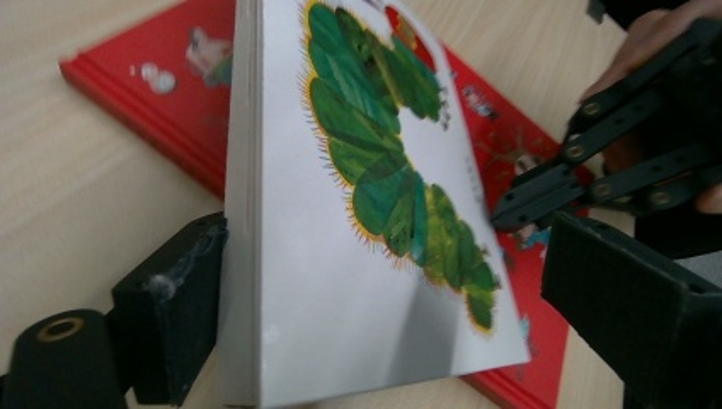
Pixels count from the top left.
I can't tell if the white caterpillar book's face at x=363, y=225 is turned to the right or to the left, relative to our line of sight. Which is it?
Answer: Right.
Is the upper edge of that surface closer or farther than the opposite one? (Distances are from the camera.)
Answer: Farther.
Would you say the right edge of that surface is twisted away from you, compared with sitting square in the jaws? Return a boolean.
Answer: True
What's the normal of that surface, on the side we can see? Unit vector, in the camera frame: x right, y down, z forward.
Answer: x=0.70, y=-0.36, z=-0.62
